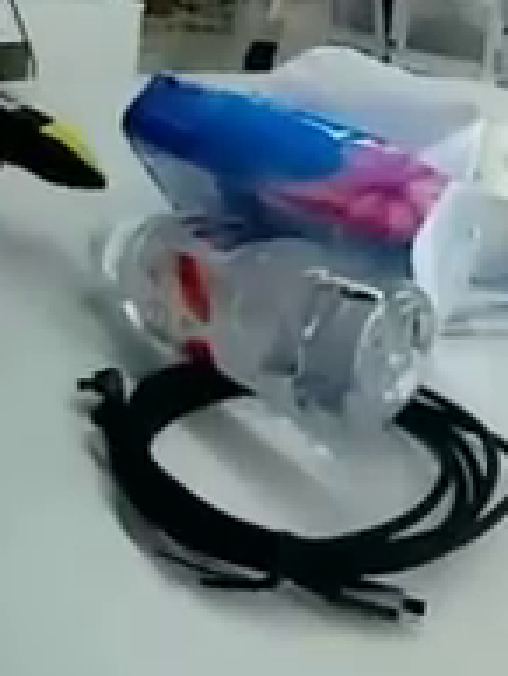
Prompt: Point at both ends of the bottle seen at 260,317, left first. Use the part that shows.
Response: 106,241 and 416,390

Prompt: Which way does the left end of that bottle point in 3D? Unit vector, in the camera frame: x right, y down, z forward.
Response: x=-0.75, y=-0.38, z=0.54

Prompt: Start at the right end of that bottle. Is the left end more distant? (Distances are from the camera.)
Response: yes

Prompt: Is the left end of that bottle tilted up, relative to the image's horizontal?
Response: yes

